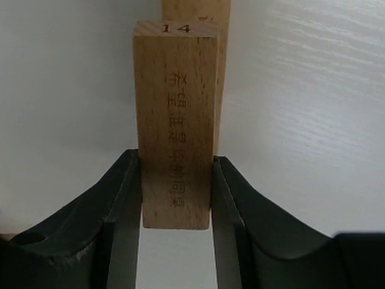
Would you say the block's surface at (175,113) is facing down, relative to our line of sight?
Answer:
yes
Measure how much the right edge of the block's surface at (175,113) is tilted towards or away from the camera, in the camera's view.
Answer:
towards the camera by 3°
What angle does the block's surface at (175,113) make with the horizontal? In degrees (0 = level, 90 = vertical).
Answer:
5°
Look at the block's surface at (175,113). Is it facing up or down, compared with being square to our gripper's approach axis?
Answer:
up
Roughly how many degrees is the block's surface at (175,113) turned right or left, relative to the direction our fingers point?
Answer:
left by 2°
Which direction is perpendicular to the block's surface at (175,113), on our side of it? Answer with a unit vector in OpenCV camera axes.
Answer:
x=-0.01, y=0.57, z=-0.82
